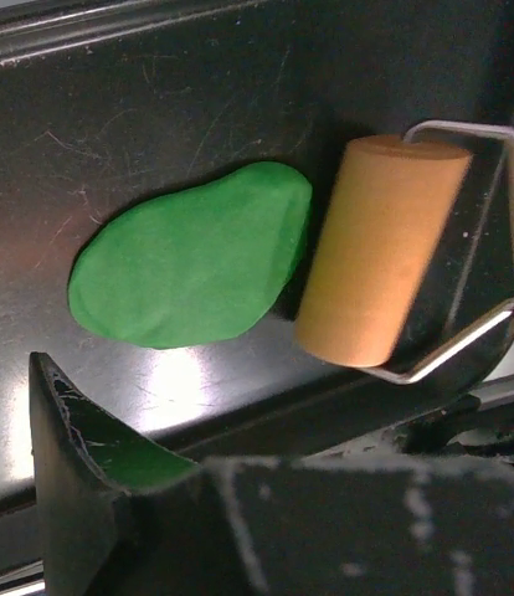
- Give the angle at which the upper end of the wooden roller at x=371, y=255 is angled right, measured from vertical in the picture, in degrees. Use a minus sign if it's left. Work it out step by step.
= Ends: upper x=410, y=137; lower x=335, y=363
Result: 18
